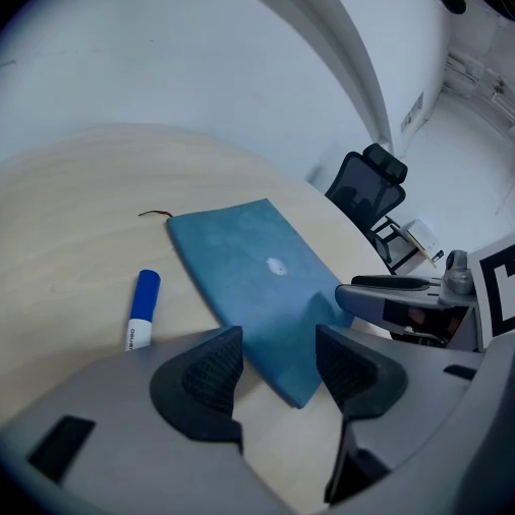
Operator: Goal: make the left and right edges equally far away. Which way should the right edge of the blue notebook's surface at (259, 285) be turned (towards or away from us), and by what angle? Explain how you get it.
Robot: Normal (right, down, forward): (0.31, -0.61, -0.73)
Result: Turn it 20° towards us
